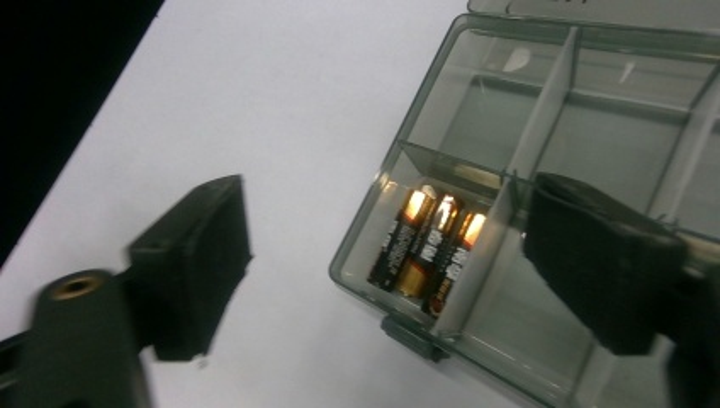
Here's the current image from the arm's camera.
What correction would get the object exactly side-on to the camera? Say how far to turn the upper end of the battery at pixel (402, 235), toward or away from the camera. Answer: Turn it 3° toward the camera.
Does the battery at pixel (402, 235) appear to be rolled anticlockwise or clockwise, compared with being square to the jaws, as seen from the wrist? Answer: Clockwise.
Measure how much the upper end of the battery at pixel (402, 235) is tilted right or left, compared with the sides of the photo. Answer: 26° right.
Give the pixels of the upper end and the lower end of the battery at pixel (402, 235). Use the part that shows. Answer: (426, 185) and (378, 286)
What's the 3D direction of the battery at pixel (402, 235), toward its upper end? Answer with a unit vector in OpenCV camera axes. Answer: (0.44, -0.89, 0.07)
